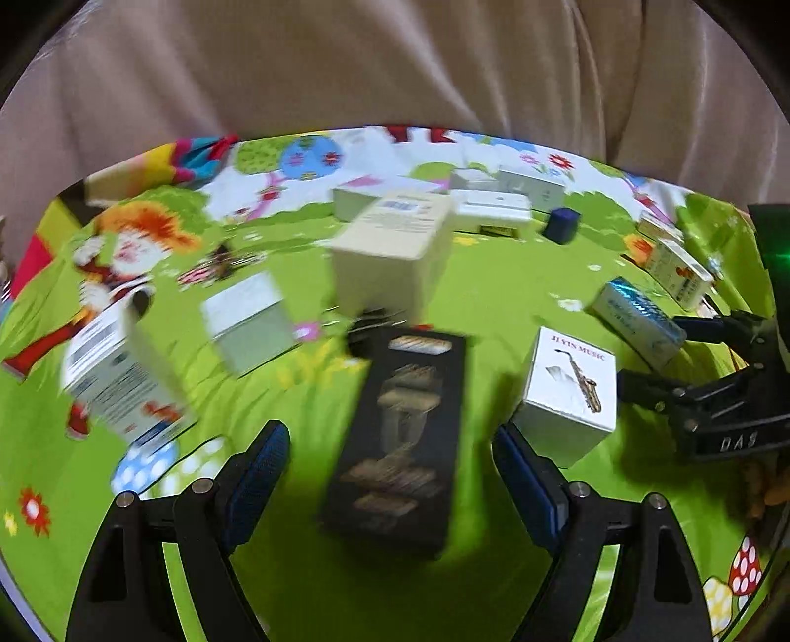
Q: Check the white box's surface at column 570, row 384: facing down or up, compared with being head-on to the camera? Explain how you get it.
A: Normal (right, down, forward): (-0.03, -0.68, -0.73)
Result: up
